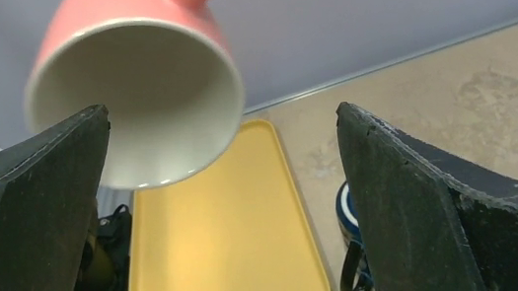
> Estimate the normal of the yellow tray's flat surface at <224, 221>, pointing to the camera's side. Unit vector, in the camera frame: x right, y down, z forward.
[-0.28, -0.67, -0.69]
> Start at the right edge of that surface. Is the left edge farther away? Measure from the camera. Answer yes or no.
yes
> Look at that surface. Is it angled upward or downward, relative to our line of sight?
upward
